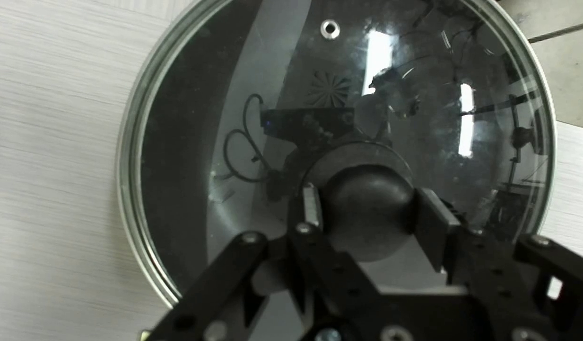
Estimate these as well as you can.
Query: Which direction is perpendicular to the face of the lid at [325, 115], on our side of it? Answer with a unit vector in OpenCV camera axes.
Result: (0.03, 0.22, -0.97)
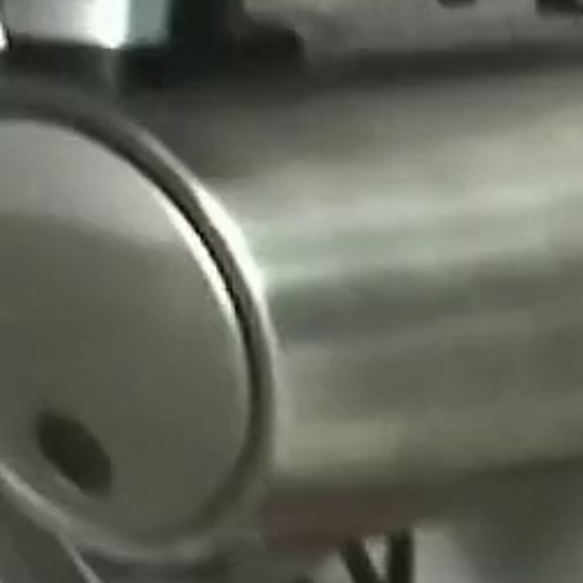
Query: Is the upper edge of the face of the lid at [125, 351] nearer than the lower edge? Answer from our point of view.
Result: yes
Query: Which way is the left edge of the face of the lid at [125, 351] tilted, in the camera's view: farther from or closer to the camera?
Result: farther
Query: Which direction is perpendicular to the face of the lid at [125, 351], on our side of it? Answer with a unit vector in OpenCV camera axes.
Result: (-0.70, 0.22, -0.67)
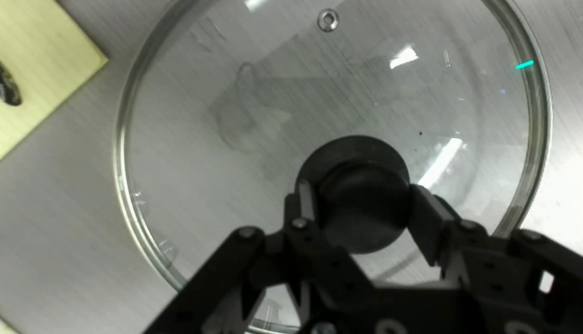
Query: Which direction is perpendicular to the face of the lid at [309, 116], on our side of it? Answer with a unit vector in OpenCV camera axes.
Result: (-0.02, 0.31, -0.95)
